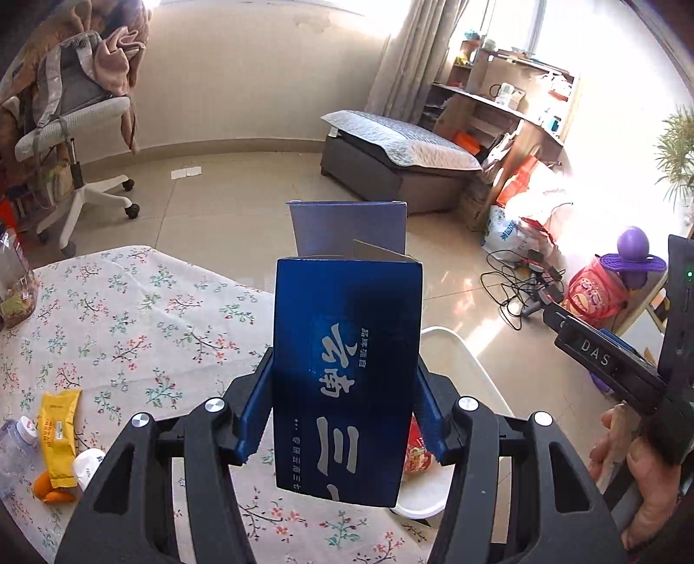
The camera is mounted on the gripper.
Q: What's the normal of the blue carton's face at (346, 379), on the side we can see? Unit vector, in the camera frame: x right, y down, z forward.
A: [-0.15, -0.12, -0.98]
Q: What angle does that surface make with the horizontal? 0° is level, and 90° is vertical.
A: 45 deg
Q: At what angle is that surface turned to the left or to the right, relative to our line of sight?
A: 9 deg left
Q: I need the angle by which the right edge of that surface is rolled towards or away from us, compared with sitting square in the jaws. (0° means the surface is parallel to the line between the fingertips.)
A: 10 deg towards
